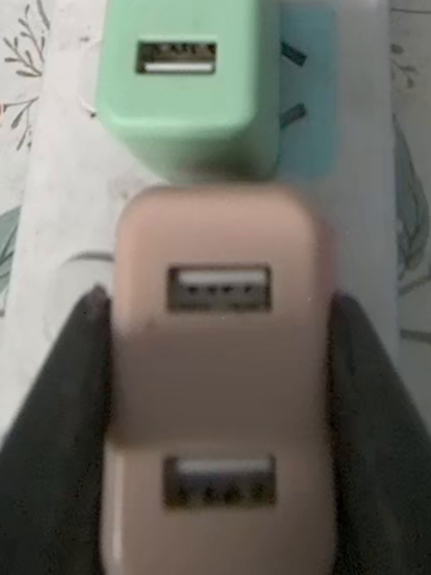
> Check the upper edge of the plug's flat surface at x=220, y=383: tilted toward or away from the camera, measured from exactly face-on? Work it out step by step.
Normal (right, down, forward): [0.00, 0.10, -1.00]
Result: Toward.
